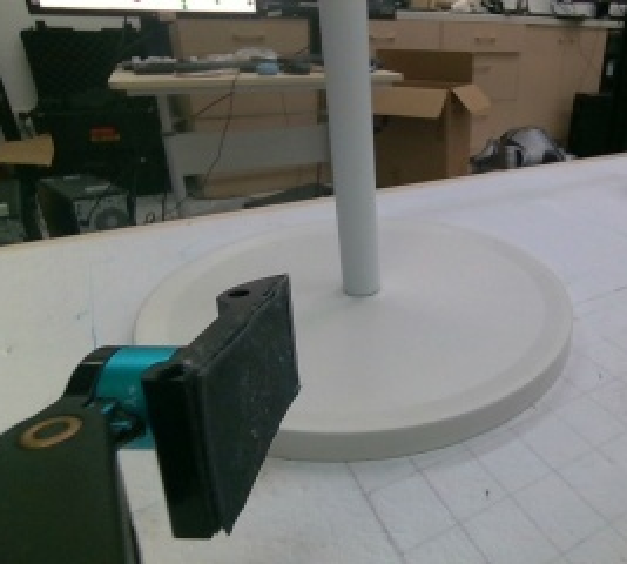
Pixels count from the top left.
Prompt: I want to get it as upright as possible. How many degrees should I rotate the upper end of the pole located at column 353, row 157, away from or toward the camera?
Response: Turn it away from the camera by 2°

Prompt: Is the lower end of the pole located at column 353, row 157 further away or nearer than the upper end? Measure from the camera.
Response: Further away

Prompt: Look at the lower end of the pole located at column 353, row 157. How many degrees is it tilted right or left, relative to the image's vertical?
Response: Right by 4°

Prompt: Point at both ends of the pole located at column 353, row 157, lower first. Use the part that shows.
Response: column 362, row 295 and column 343, row 1

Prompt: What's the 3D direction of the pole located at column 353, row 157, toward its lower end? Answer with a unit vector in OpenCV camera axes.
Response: (0.10, 0.87, 0.48)

